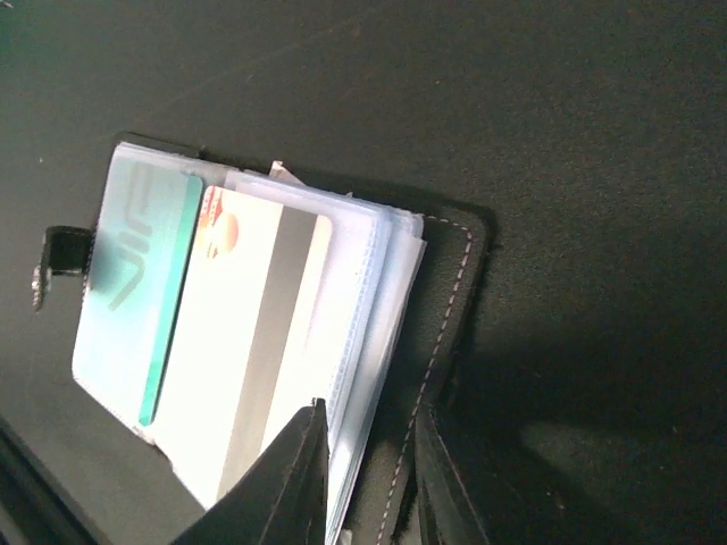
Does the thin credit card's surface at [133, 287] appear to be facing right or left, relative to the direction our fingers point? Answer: left
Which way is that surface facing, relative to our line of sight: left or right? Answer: left
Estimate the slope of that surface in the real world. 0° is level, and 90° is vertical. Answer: 1 degree
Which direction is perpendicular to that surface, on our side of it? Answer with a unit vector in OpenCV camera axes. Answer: (-0.54, -0.06, -0.84)
